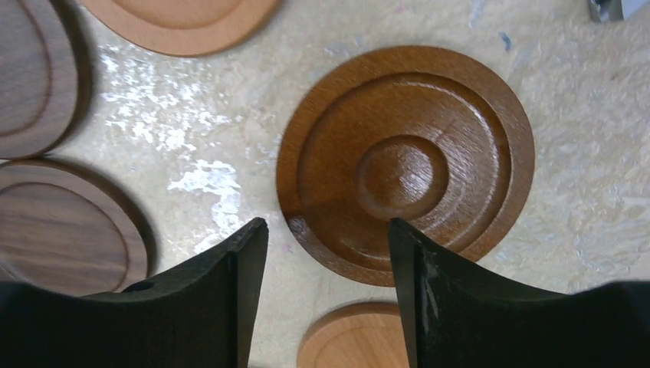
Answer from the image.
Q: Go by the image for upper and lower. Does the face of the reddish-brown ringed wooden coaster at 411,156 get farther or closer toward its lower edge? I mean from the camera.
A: Farther
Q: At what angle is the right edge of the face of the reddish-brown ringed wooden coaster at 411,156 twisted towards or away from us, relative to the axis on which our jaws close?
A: 2° towards
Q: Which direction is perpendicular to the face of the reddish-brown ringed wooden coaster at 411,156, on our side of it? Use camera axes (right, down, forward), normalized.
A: (-0.06, 0.39, -0.92)
